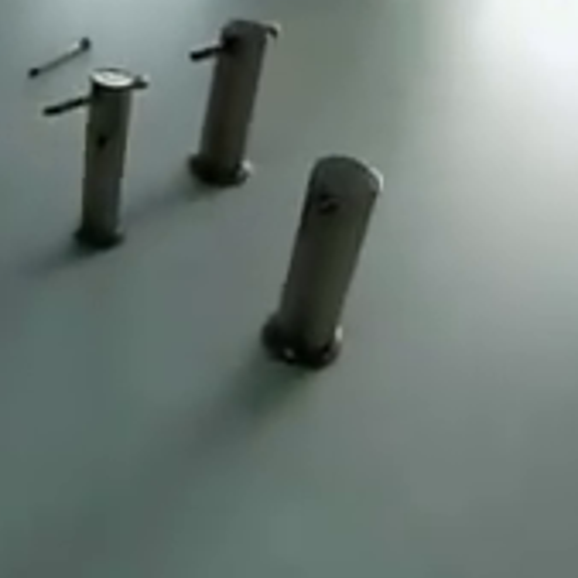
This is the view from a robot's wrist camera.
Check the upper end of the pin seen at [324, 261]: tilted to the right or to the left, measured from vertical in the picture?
to the right
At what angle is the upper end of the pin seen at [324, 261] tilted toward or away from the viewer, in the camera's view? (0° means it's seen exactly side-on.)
toward the viewer by 39 deg
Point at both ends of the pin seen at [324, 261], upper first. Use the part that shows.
[353, 158] and [294, 363]
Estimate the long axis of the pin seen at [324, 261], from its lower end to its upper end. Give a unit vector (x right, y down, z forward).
x=0.19, y=-0.73, z=-0.66
